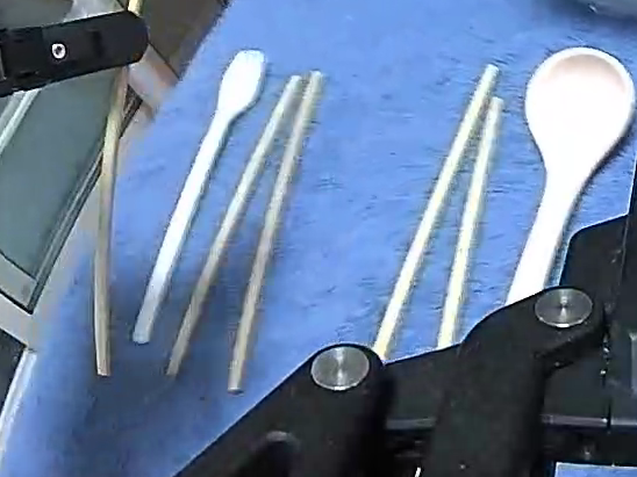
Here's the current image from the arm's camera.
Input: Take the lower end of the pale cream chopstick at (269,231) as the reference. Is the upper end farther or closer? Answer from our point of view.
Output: farther
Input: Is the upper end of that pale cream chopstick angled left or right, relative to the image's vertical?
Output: right
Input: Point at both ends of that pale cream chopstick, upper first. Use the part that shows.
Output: (319,72) and (232,392)
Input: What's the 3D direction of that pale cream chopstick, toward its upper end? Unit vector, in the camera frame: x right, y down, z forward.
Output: [0.25, -0.89, 0.38]
